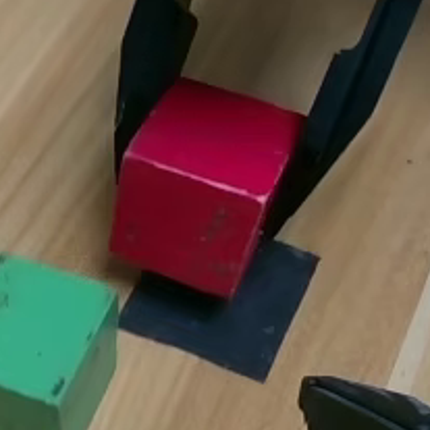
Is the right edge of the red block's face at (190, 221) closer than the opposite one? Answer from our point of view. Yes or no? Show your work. Normal (right, down, forward): (-0.32, 0.61, -0.73)
Result: Yes
